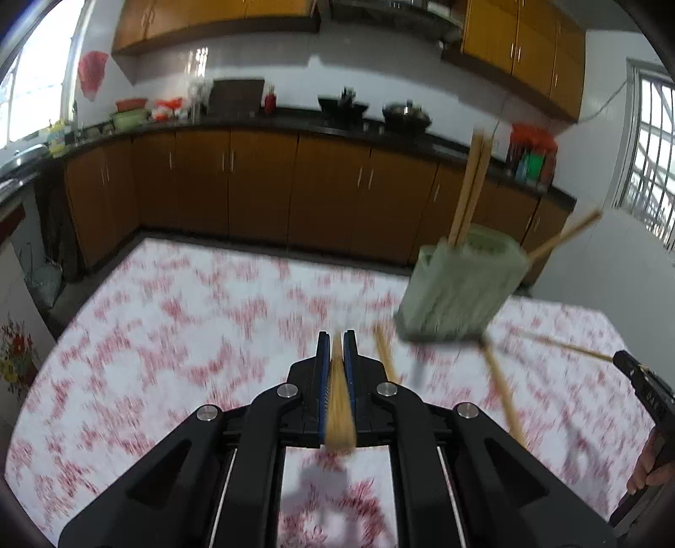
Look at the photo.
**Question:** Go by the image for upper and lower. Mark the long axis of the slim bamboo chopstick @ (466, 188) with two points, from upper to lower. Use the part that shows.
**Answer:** (479, 130) and (449, 246)

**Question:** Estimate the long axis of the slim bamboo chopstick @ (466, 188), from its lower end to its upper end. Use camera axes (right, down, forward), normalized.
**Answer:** [-0.15, -0.50, -0.85]

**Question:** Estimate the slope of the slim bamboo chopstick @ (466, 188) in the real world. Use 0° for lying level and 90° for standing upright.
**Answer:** 60°

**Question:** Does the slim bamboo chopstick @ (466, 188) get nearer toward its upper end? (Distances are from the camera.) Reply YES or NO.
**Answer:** YES

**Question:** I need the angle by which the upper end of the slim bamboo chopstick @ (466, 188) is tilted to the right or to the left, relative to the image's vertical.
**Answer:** right by 14°

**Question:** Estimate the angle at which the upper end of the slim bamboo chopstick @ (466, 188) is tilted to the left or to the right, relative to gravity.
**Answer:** left by 4°

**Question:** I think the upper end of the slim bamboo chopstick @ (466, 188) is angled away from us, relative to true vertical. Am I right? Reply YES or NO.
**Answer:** NO

